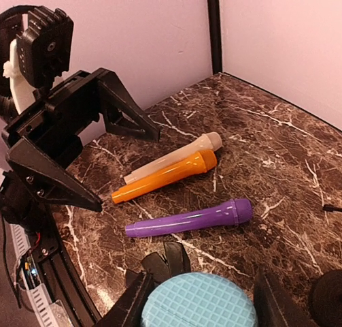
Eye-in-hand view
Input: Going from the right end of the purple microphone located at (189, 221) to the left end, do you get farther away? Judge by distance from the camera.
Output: Yes
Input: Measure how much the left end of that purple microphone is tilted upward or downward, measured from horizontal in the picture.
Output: Down by 11 degrees
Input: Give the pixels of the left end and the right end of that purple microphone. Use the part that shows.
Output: (125, 232) and (252, 208)
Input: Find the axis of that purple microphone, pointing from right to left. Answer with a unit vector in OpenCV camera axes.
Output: (-0.96, 0.21, 0.19)
